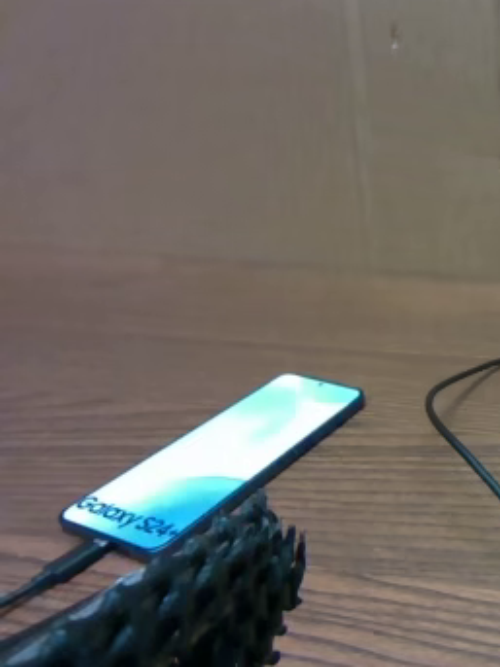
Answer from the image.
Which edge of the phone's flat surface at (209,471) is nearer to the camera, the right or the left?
the right edge

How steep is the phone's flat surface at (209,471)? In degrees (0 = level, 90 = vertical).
1°

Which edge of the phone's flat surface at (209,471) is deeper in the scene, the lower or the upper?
the upper edge

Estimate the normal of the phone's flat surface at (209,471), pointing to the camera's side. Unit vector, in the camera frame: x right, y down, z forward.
(-0.22, -0.89, -0.41)

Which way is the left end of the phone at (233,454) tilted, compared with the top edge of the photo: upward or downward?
downward

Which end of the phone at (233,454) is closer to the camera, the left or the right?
the left end

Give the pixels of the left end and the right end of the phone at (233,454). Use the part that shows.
(84,553) and (350,376)

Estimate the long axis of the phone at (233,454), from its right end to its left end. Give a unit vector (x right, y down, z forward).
(-0.74, 0.42, -0.52)

